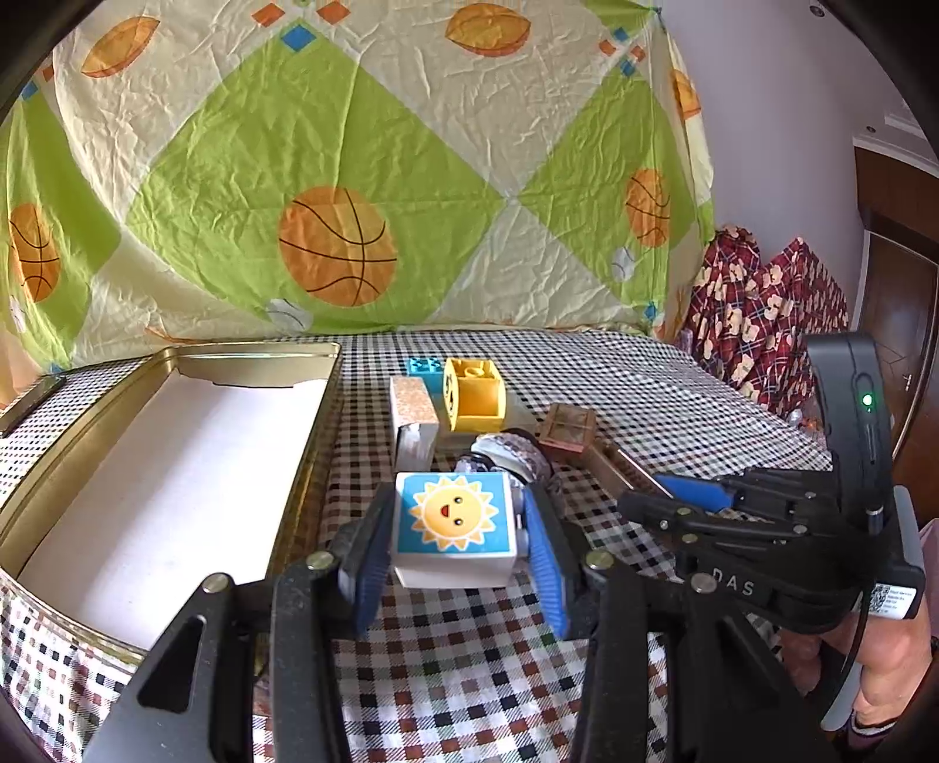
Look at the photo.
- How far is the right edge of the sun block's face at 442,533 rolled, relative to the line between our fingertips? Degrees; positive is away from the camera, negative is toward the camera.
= -3
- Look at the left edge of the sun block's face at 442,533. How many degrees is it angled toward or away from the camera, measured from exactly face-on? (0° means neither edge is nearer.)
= 4 degrees away from the camera
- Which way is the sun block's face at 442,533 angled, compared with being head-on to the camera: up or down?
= Up
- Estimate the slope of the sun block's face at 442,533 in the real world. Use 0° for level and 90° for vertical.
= 22 degrees
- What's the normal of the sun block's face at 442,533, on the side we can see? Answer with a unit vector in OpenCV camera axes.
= x=-0.01, y=-0.71, z=-0.71
